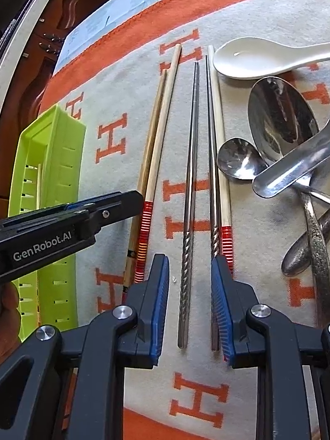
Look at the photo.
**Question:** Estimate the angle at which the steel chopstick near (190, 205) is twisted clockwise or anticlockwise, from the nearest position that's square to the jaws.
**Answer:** clockwise by 3°

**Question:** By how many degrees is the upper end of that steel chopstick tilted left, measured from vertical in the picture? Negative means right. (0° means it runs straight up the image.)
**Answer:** -3

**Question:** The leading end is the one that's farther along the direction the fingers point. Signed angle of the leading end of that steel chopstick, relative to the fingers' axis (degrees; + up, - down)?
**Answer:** 67

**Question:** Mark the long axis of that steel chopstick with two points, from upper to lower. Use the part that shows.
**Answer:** (197, 62) and (182, 348)

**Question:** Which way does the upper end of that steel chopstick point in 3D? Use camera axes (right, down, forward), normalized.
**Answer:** x=0.06, y=-1.00, z=0.06

